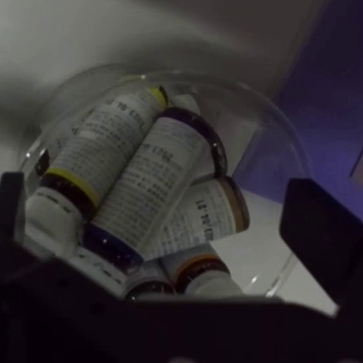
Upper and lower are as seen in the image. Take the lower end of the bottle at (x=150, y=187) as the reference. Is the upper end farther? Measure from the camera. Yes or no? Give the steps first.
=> Ends: upper (x=197, y=115); lower (x=103, y=258)
Axis, lower to upper (right, down, forward): x=0.51, y=-0.81, z=0.30
Result: yes
